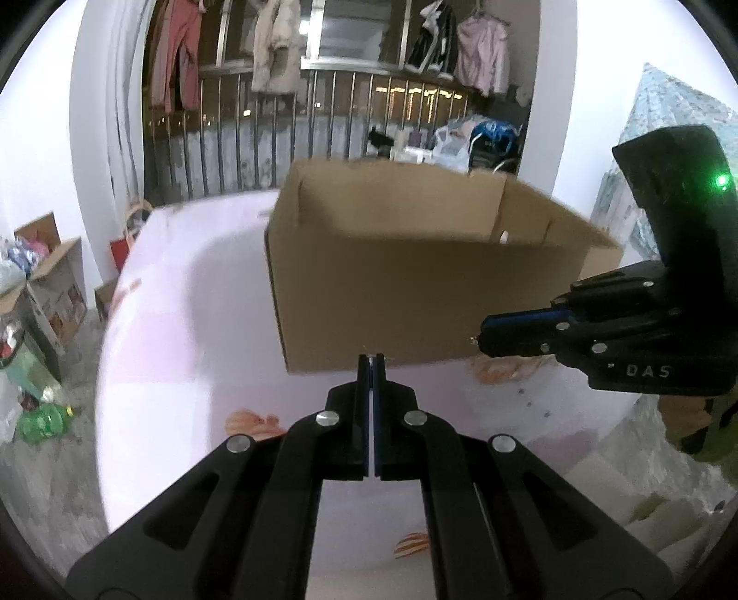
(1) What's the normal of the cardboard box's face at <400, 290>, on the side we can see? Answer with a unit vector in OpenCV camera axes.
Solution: [0.20, 0.64, -0.74]
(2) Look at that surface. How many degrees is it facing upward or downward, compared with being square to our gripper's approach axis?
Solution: down by 24°
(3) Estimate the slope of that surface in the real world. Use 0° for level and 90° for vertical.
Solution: 89°
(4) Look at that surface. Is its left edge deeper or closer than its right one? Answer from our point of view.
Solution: closer
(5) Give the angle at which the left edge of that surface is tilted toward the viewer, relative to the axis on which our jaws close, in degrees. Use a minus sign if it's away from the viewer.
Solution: 11
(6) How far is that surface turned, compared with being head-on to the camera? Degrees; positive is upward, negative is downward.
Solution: -40
